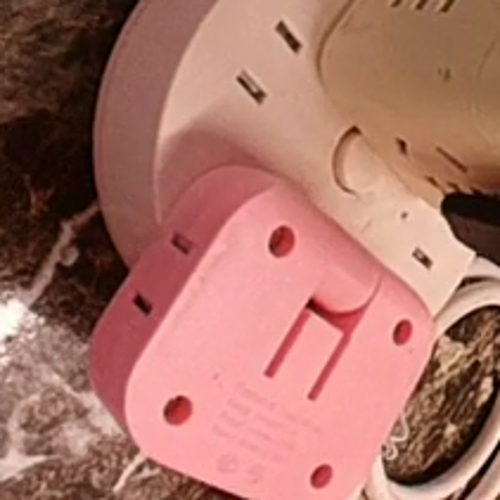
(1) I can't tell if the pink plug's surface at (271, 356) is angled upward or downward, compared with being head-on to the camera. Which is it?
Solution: down
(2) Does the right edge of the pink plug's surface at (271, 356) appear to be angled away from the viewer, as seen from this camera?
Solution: yes
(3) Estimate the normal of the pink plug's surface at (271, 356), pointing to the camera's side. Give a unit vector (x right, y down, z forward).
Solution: [0.55, 0.29, -0.79]
